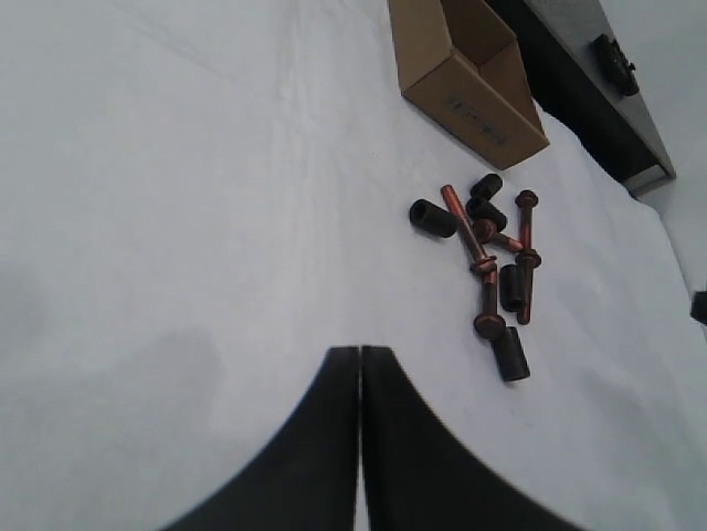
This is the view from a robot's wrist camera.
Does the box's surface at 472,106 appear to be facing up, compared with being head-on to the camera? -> Nope
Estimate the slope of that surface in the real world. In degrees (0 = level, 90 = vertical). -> 90 degrees
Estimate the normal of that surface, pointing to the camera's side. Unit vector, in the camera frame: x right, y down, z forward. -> (-0.07, 0.82, -0.57)
